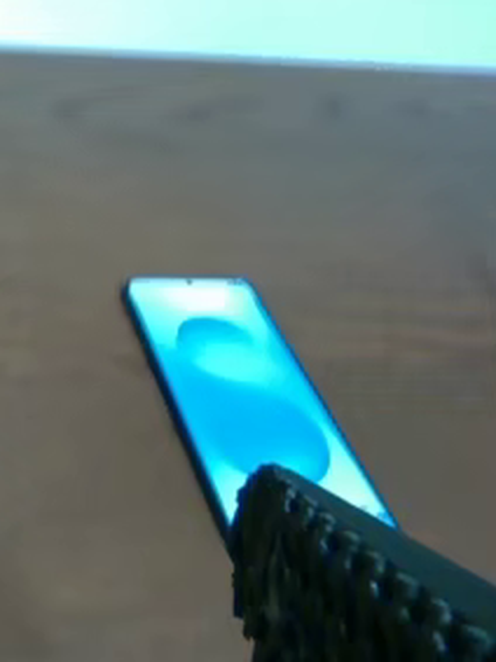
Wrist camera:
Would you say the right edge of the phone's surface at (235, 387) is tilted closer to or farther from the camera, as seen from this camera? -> farther
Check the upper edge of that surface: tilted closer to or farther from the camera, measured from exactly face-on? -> farther
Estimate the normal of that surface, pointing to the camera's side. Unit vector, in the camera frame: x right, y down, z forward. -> (0.37, -0.69, -0.63)
